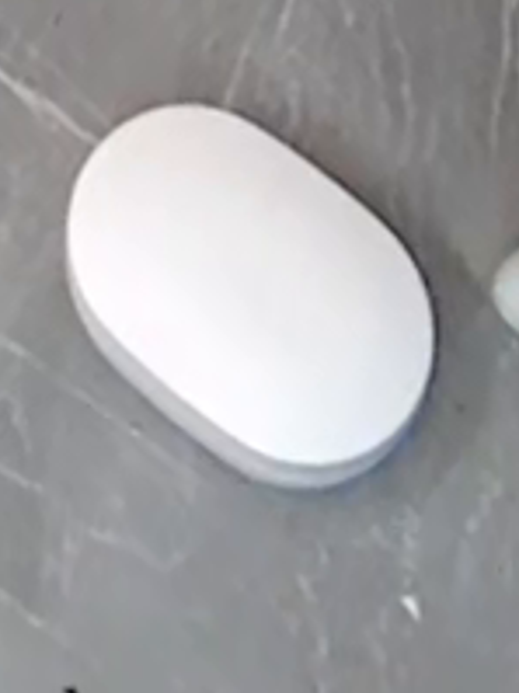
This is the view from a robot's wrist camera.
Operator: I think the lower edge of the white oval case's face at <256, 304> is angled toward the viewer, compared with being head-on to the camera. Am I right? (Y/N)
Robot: Y
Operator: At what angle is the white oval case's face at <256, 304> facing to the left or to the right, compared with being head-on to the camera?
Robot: To the right by 5 degrees
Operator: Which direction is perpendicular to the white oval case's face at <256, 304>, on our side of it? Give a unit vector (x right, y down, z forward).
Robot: x=0.08, y=-0.24, z=-0.97
